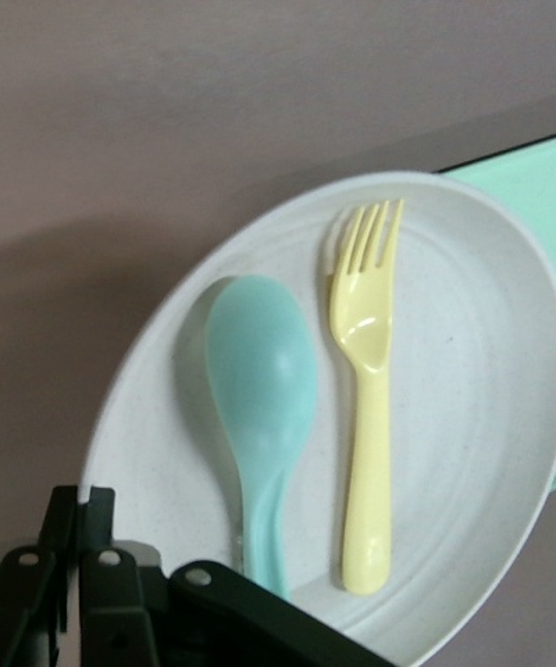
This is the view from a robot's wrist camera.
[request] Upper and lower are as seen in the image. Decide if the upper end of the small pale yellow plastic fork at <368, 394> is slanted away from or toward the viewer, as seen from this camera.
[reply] toward
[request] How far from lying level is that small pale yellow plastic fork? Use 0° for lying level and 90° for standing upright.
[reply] 3 deg
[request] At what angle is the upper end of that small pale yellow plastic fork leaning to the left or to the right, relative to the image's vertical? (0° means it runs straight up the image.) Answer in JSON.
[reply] {"direction": "left", "degrees": 1}
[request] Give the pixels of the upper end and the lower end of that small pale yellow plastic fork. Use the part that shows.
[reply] <362, 204> and <372, 596>
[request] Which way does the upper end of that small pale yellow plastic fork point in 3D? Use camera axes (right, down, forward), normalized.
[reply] (-0.07, -0.94, -0.33)
